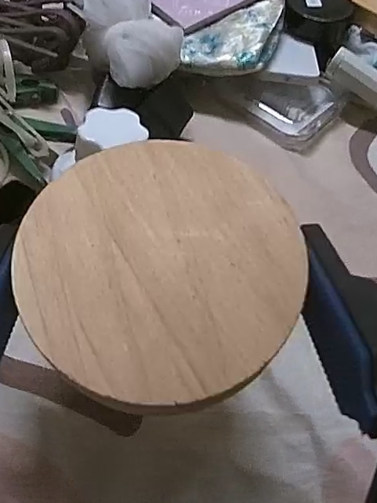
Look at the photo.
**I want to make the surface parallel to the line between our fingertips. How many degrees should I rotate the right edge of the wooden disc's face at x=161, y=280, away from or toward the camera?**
Turn it away from the camera by 1 degree.

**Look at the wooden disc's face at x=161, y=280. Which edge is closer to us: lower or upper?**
The lower edge.

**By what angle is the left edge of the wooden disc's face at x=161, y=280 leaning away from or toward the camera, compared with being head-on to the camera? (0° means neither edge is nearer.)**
0 degrees.

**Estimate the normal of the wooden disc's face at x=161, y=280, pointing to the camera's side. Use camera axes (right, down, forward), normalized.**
x=0.04, y=-0.47, z=-0.88

